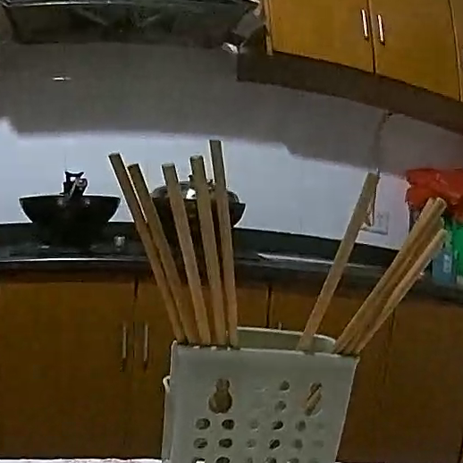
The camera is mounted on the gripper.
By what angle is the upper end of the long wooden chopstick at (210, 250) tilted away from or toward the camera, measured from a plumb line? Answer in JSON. {"direction": "toward", "degrees": 19}
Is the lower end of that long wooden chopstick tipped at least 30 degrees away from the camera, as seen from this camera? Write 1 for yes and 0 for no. 0
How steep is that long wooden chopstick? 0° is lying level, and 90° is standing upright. 69 degrees
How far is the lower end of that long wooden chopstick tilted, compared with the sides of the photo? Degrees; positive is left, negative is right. -8
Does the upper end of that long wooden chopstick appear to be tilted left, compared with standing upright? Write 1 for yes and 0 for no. 1
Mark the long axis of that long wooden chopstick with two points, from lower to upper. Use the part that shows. (222, 345) and (195, 155)
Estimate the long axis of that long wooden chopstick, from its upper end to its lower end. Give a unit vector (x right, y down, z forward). x=0.09, y=0.94, z=0.32
